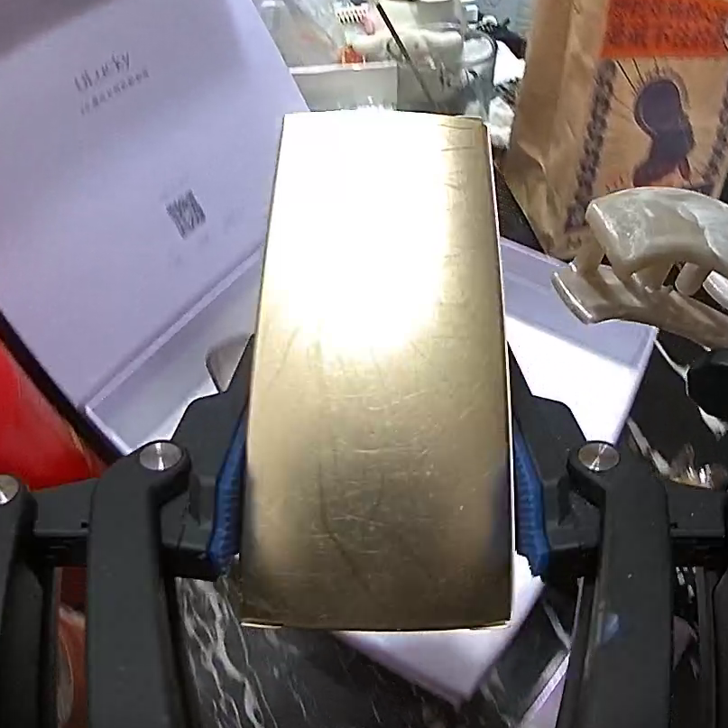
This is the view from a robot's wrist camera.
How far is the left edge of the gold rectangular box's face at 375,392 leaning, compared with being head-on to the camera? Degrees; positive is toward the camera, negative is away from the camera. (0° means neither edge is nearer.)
2

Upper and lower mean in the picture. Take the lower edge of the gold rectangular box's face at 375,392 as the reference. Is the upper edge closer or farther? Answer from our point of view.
Farther

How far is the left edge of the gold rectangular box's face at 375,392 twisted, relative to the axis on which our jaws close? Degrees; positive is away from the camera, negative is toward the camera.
-1

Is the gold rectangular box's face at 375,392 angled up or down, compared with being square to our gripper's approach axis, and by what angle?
Up by 45 deg

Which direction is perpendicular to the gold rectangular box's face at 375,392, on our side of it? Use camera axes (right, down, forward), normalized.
(0.01, -0.23, -0.97)

